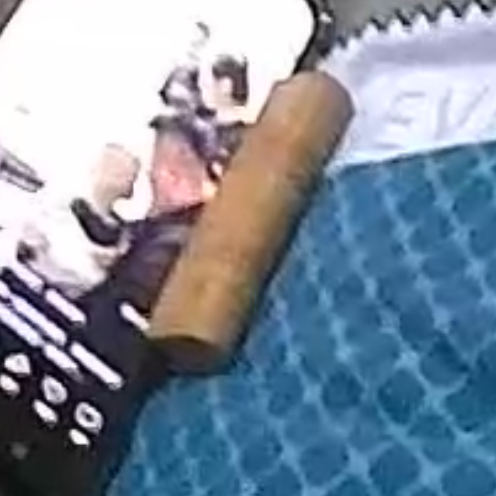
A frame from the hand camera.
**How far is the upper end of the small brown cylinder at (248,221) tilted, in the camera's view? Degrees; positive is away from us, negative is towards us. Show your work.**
Ends: upper (330,76); lower (170,367)
Axis, lower to upper (right, down, forward): [0.44, -0.77, 0.47]
Result: 29

